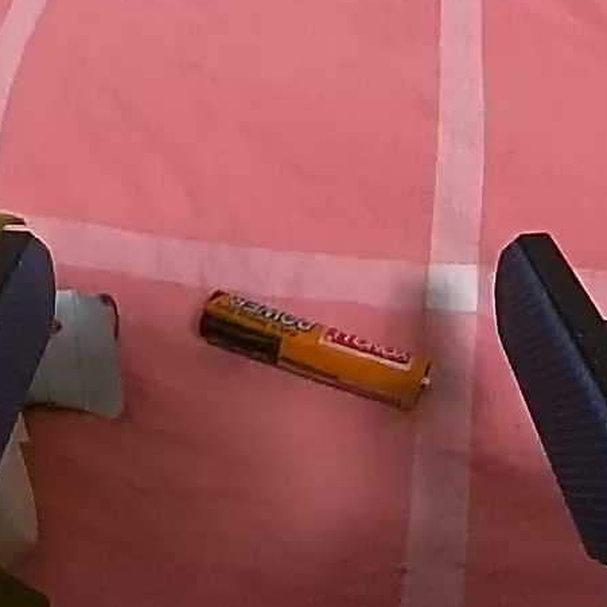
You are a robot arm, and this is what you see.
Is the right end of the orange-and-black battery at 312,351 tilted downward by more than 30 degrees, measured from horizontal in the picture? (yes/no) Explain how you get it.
Ends: right 425,389; left 201,309
Result: no
